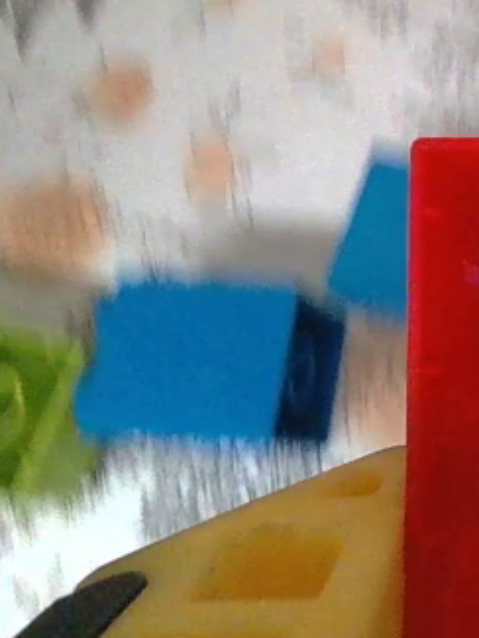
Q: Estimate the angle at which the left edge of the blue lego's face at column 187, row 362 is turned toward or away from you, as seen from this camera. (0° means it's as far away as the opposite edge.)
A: 29° away from me.
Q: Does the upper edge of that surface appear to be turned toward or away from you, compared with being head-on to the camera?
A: Away from me.
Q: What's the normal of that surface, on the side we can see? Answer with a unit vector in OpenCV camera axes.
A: x=-0.43, y=-0.18, z=-0.88
